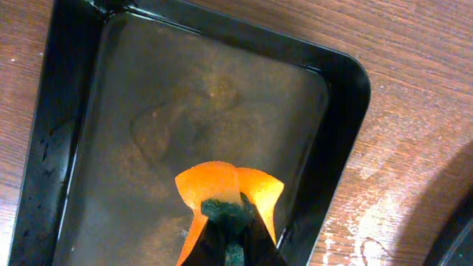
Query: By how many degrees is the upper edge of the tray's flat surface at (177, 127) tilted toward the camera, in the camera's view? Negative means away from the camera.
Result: 8
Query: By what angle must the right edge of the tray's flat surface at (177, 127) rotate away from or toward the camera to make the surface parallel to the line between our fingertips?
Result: Turn it 3° toward the camera.
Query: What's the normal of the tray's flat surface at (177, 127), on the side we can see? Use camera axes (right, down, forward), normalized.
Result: [0.04, 0.15, -0.99]
